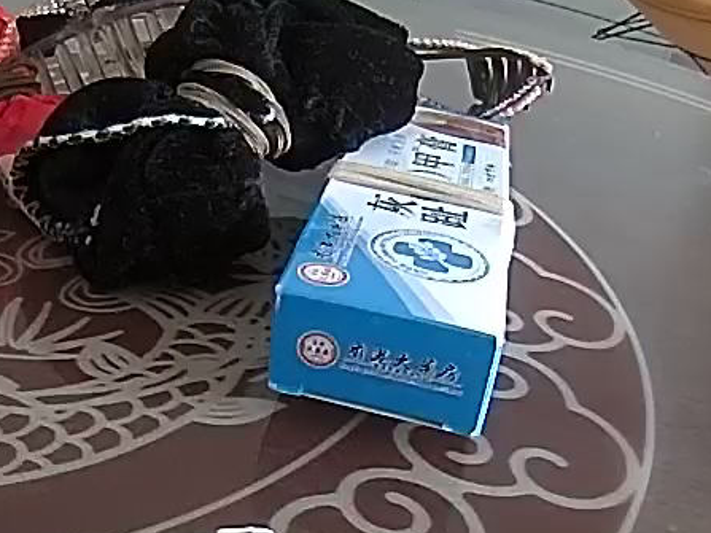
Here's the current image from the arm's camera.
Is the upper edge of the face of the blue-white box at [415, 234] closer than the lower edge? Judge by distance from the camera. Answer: No.
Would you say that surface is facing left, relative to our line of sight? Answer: No.
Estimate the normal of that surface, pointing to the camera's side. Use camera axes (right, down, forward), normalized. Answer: (0.14, -0.89, -0.43)
